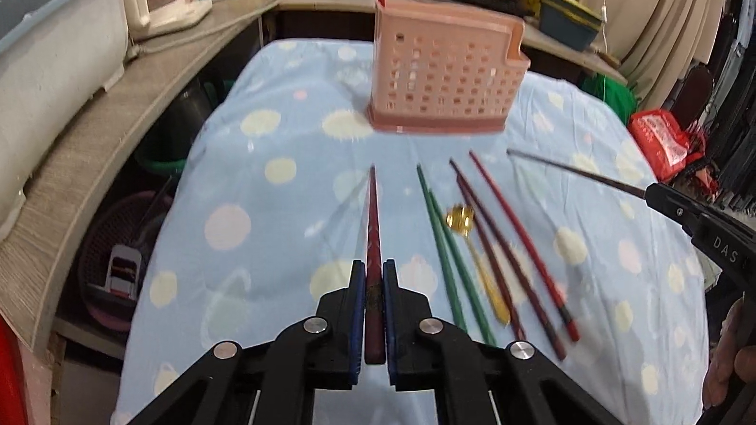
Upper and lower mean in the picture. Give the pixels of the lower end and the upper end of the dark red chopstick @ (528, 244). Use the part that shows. (576, 341) and (469, 151)
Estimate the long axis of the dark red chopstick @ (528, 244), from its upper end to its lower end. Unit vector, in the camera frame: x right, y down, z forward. x=0.30, y=0.80, z=-0.52
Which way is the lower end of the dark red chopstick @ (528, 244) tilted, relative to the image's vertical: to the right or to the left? Right
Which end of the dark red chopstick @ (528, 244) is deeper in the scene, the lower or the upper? Upper
